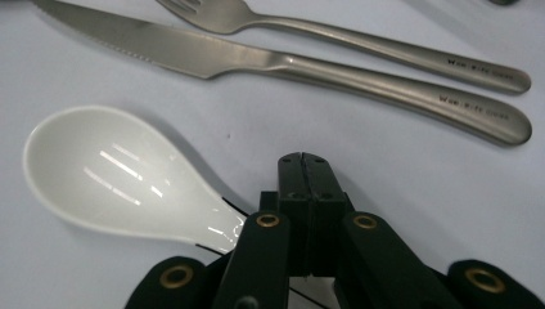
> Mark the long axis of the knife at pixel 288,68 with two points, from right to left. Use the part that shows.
537,121 and 34,16
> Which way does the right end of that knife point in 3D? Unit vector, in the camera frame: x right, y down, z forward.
[0.97, 0.22, -0.05]
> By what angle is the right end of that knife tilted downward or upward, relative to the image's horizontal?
down by 12°
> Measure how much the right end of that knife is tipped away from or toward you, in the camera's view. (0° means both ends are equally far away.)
toward by 6°
